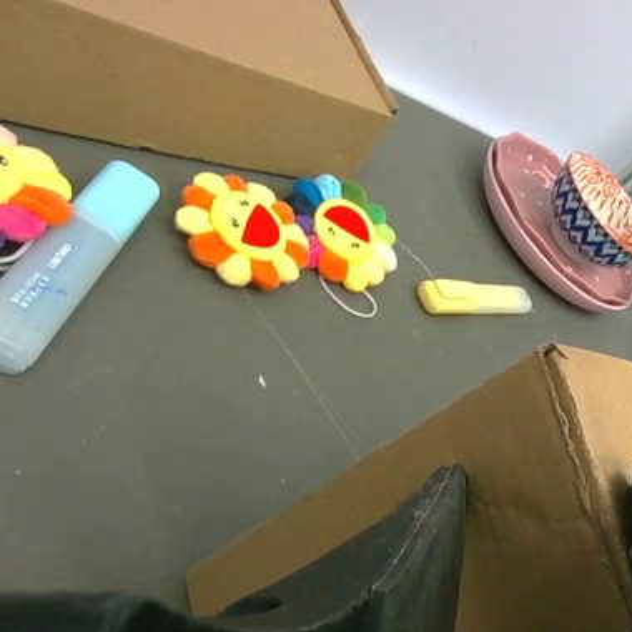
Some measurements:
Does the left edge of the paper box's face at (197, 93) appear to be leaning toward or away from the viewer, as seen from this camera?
toward
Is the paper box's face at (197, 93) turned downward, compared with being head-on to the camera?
yes
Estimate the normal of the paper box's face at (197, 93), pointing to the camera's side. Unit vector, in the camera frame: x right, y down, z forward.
[0.43, 0.76, -0.49]
